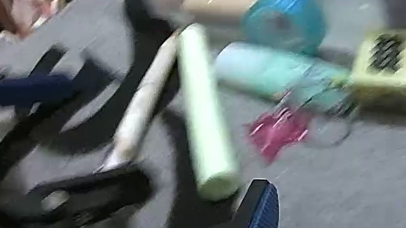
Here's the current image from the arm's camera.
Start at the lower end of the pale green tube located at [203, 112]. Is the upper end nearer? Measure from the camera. No
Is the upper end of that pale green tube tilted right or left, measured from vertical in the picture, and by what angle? Left by 10 deg
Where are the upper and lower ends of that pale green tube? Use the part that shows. [189, 24] and [222, 199]
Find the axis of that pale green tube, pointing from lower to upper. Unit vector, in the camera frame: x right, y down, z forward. [-0.12, -0.66, 0.74]
